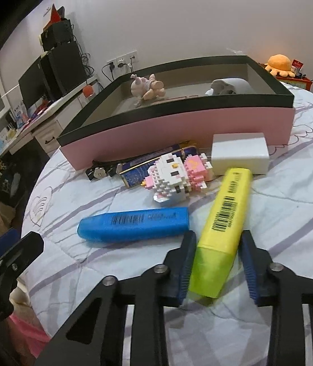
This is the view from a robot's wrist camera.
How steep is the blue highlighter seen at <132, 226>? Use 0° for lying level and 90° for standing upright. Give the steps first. Ends: right <189, 219>; left <76, 232>
Axis, left to right (right, down, forward): [0.96, -0.15, -0.23]
Up: [-0.33, -0.63, -0.70]
Result: 4°
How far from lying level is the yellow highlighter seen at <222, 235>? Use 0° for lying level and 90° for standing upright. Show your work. Ends: upper <241, 167>; lower <200, 302>
Axis, lower to upper (right, down, forward): [0.46, -0.75, 0.47]
Up: [-0.33, -0.63, -0.70]
Result: 0°
